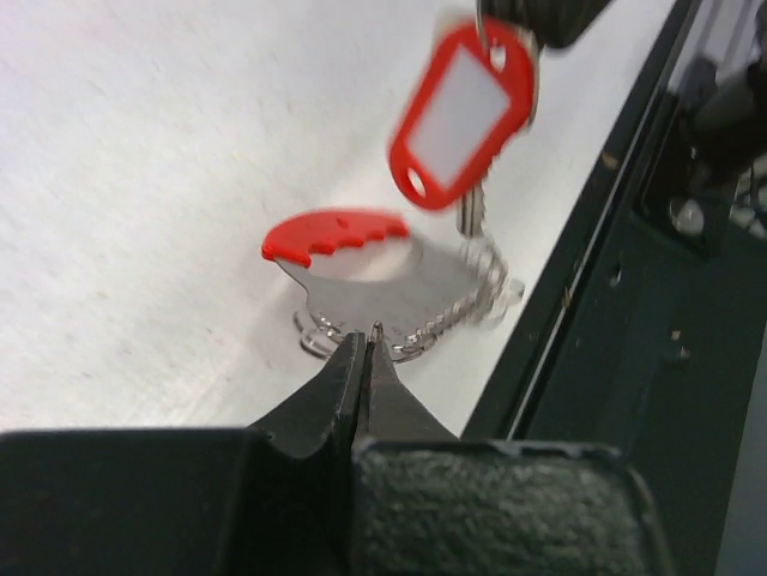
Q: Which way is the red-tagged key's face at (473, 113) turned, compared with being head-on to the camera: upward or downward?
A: Down
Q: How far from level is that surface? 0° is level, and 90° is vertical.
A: 84°
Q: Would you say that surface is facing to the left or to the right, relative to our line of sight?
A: Left
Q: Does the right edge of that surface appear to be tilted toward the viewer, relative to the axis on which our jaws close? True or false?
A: True
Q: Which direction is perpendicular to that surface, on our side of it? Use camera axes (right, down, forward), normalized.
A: [-0.75, 0.44, -0.49]
